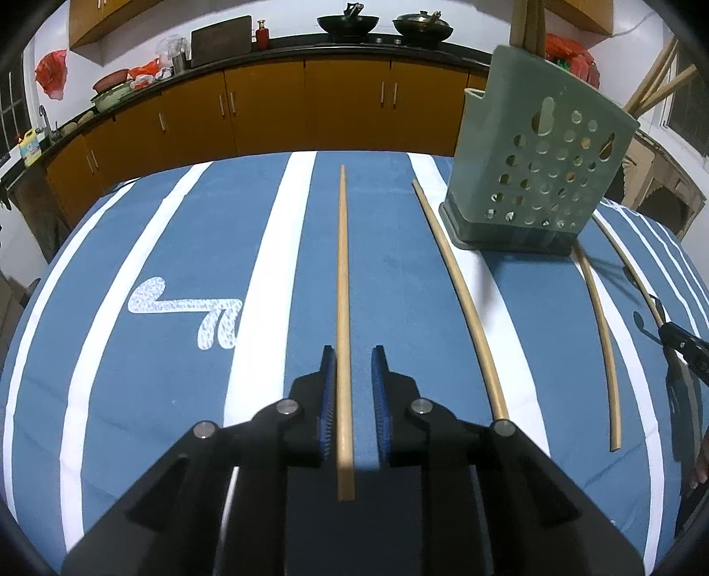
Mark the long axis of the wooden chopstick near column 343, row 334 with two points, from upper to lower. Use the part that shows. column 343, row 165 and column 346, row 500
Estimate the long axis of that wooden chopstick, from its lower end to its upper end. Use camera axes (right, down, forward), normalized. [-0.03, -0.76, 0.65]
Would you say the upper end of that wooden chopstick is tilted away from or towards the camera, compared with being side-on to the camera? Away.
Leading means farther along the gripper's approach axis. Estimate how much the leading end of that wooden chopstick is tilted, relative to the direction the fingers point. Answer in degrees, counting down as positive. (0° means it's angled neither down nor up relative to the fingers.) -34
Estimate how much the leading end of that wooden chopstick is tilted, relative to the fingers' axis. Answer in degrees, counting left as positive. 2
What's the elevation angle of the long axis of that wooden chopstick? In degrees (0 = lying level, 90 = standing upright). 2 degrees.
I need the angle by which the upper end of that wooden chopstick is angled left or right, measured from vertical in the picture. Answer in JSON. {"direction": "left", "degrees": 1}
